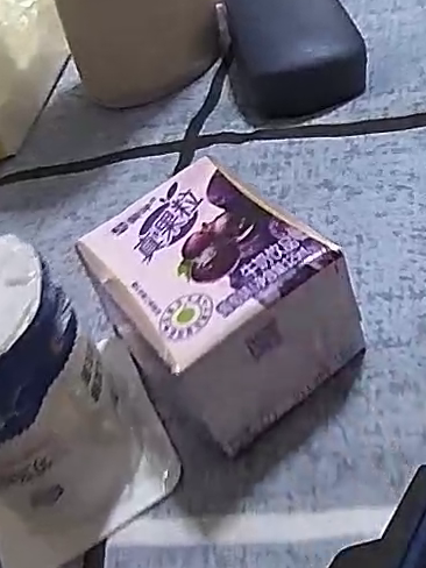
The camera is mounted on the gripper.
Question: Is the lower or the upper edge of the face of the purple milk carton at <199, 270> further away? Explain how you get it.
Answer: Normal (right, down, forward): x=-0.36, y=-0.70, z=-0.61
Result: upper

